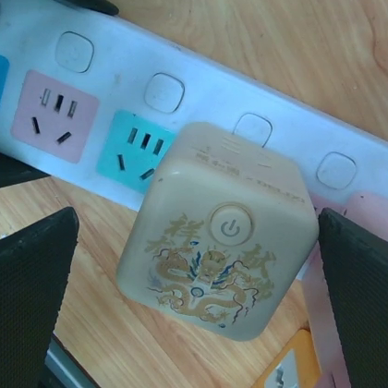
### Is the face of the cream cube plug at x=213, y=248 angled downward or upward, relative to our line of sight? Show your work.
Normal (right, down, forward): x=-0.08, y=0.39, z=-0.92
Result: Downward

